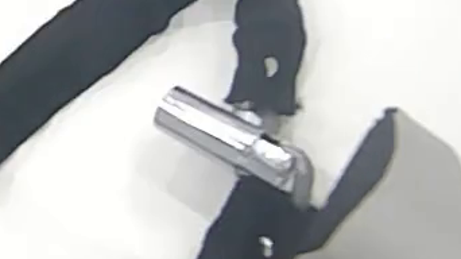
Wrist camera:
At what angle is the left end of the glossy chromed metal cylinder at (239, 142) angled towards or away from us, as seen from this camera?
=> Away from us by 15°.
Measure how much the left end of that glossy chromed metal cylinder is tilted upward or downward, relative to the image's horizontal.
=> Upward by 30°.
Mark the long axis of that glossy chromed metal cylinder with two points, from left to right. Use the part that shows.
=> (161, 98) and (323, 189)
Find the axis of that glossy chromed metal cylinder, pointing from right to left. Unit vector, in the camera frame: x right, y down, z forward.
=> x=-0.83, y=-0.49, z=0.27
